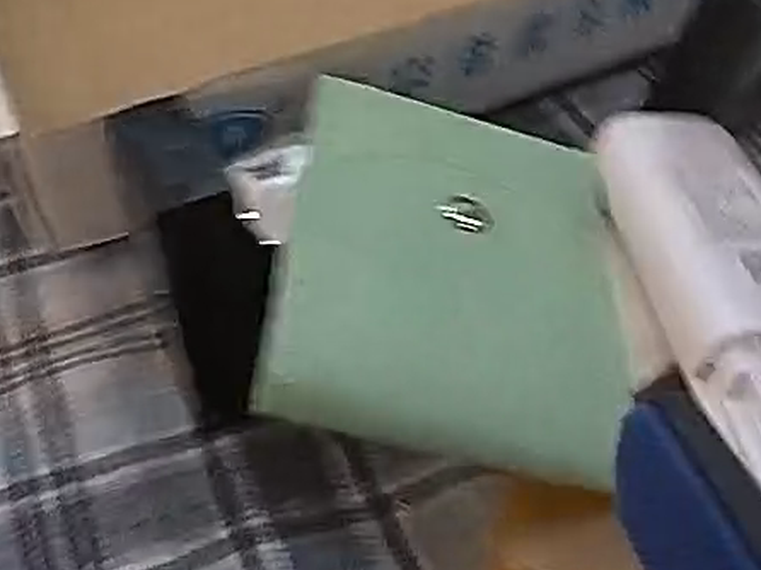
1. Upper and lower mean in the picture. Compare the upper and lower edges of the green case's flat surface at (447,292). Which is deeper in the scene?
upper
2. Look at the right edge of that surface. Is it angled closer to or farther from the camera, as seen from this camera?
farther
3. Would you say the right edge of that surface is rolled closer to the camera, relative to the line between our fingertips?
no
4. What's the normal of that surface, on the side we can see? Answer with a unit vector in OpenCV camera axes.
[0.32, -0.66, -0.69]
